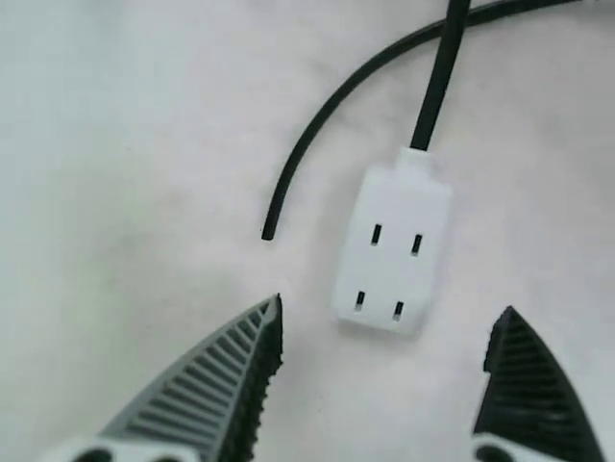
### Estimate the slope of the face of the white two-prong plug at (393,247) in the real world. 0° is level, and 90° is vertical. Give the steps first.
Normal (right, down, forward): (-0.23, 0.18, -0.96)
Up: (-0.25, 0.21, -0.95)
Result: 2 degrees

